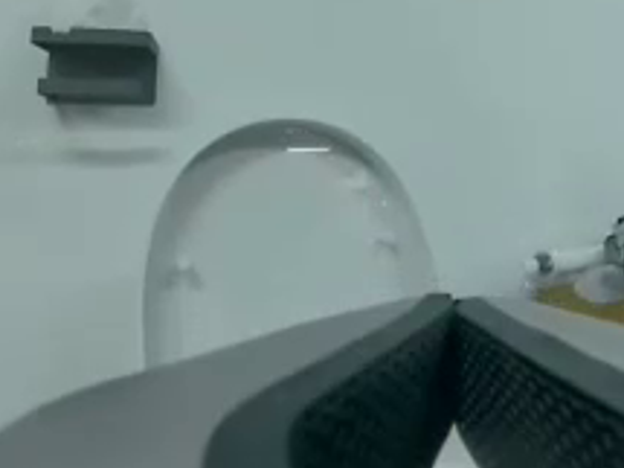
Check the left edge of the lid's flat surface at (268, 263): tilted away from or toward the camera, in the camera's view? toward the camera
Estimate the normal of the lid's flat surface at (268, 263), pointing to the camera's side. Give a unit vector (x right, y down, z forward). [0.27, -0.02, -0.96]
